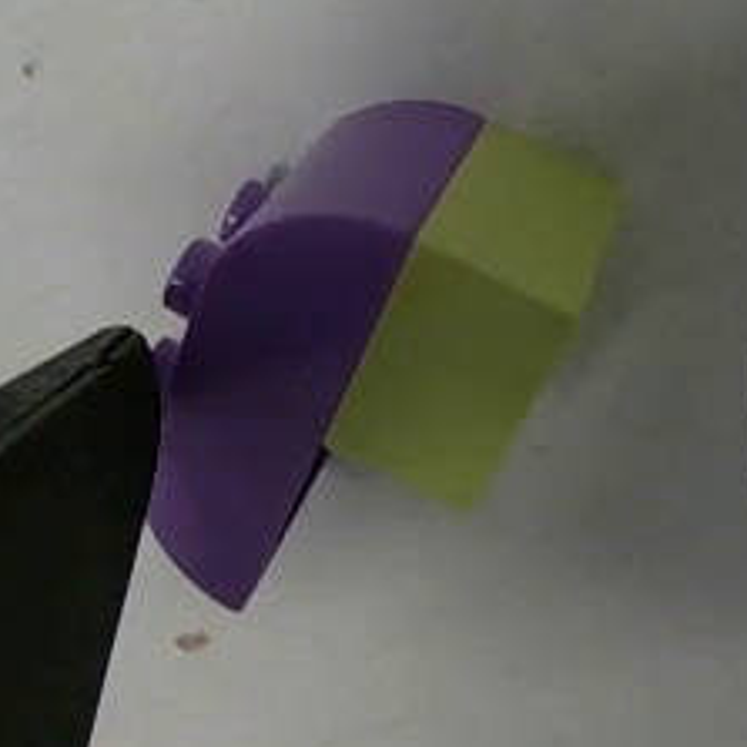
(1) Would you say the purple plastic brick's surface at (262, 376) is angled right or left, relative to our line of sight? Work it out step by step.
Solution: Normal (right, down, forward): (-0.31, 0.54, -0.78)
Result: Left
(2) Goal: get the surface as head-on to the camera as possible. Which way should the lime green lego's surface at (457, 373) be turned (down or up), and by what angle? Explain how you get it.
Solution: Normal (right, down, forward): (-0.25, 0.56, -0.79)
Result: Turn it up by 35°
